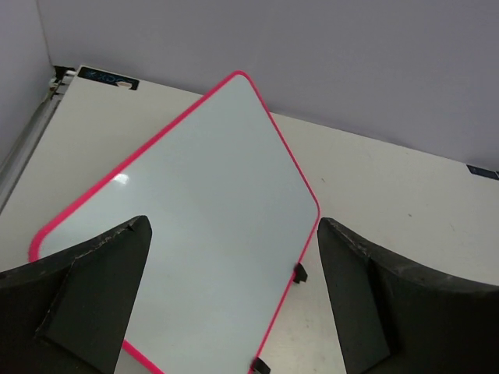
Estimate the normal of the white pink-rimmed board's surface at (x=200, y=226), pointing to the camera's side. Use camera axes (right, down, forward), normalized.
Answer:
(0.75, -0.11, -0.65)
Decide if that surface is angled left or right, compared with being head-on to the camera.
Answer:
right
